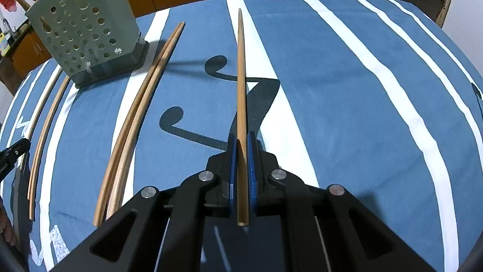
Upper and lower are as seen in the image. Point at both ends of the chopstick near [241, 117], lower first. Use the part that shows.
[243, 226] and [240, 8]
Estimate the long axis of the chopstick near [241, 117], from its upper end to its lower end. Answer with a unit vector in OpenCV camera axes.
(0.01, 0.89, -0.46)
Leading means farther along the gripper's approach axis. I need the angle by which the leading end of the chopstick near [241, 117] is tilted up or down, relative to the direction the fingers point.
Up by 35 degrees
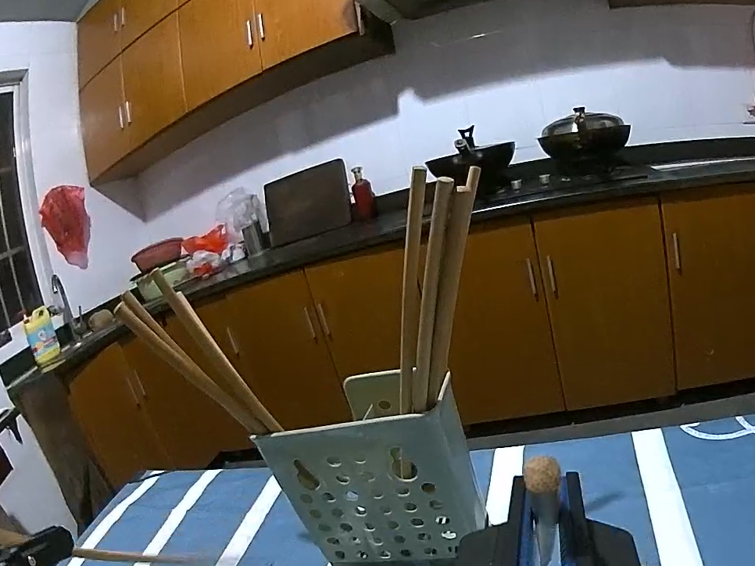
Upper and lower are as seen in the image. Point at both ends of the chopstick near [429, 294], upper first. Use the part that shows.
[445, 177] and [419, 411]
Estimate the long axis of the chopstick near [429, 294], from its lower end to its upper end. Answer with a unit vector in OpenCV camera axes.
(0.04, -0.88, -0.46)
